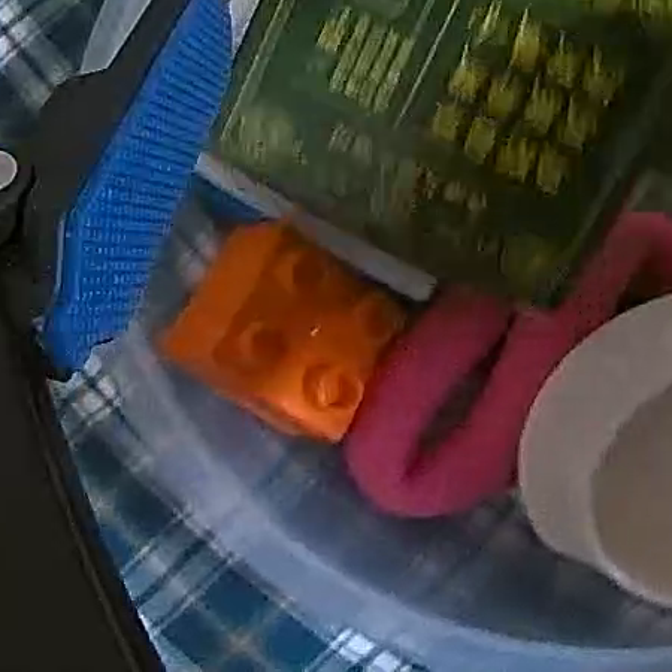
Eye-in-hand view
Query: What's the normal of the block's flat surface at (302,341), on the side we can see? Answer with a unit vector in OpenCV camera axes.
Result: (0.38, 0.07, -0.92)
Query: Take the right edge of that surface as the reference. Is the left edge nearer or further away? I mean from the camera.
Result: Nearer
